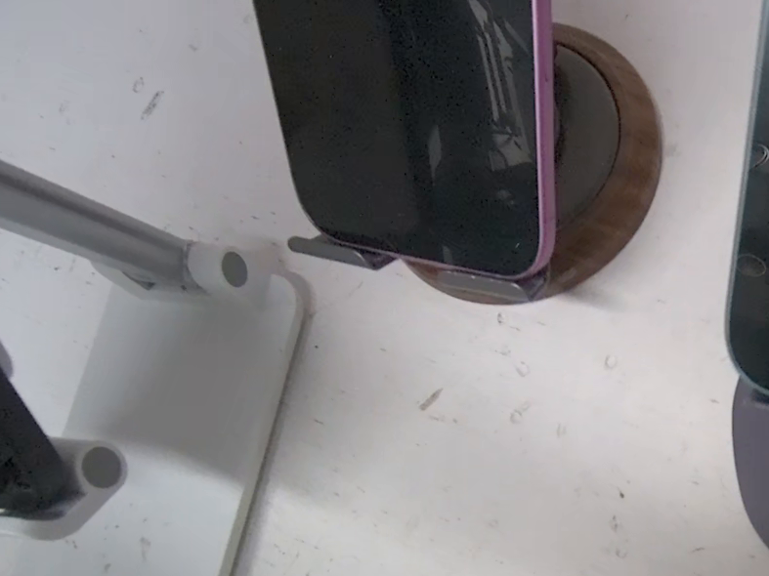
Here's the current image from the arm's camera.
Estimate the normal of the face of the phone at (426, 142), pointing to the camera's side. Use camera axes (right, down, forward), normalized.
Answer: [-0.57, 0.28, -0.77]
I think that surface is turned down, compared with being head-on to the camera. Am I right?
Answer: Yes
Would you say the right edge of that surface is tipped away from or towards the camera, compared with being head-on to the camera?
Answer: Towards the camera
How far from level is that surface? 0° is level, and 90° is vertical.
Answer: 47 degrees
